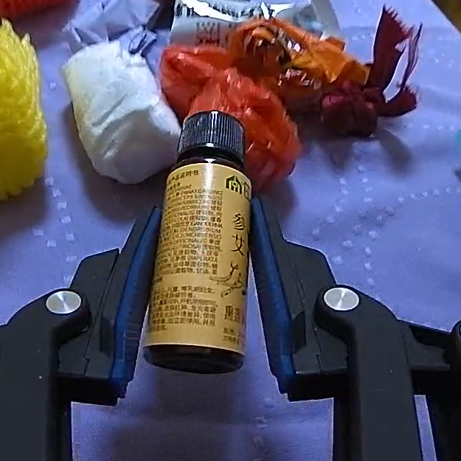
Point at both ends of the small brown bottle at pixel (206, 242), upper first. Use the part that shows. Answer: (220, 111) and (190, 372)
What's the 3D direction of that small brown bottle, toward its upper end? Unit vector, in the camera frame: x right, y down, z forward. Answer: x=0.07, y=-0.88, z=0.48
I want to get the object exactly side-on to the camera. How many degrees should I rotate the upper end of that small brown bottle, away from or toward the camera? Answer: Turn it 29 deg toward the camera
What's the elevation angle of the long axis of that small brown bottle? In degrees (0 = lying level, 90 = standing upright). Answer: 3 deg
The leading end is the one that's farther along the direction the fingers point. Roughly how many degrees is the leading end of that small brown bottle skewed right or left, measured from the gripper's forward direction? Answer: 7 deg right
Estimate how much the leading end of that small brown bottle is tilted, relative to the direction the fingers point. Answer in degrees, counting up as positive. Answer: 31
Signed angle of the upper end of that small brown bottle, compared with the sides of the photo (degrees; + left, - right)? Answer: -6
